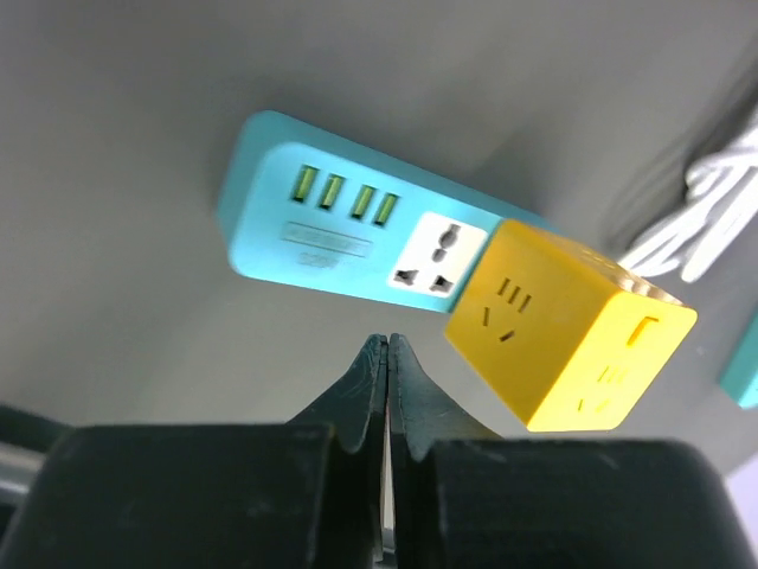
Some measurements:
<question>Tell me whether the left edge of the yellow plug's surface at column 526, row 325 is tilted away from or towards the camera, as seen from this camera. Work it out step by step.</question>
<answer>Normal (right, down, forward): [-0.83, -0.17, -0.53]
Result: away</answer>
